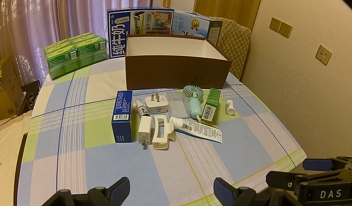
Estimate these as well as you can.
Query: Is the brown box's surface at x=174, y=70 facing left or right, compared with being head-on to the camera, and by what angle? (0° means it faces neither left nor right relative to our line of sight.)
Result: 14° right
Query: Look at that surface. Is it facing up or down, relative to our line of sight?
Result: Down
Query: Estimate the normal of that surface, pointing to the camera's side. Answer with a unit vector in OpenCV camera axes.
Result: (0.21, 0.64, -0.74)
